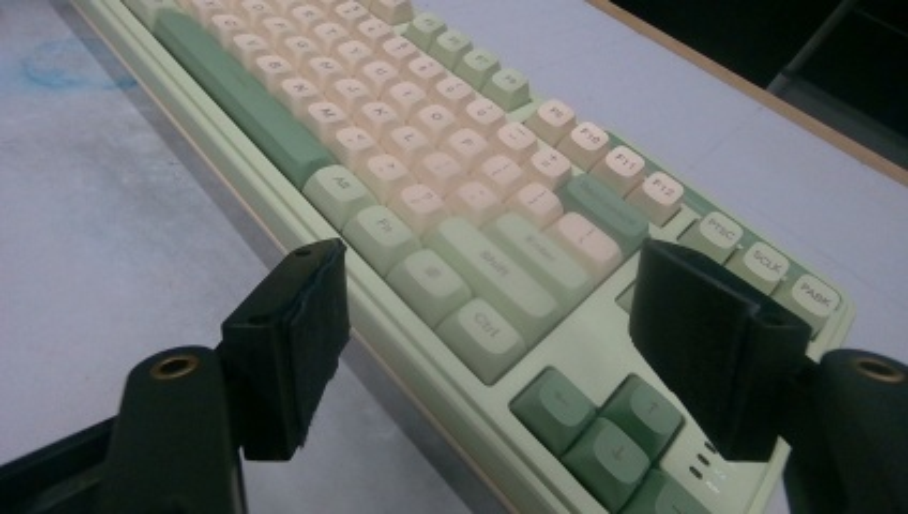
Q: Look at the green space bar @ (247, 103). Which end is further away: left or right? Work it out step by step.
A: Ends: left (158, 14); right (320, 175)
Axis, right to left (right, down, forward): [-0.68, -0.64, 0.35]
Result: Left
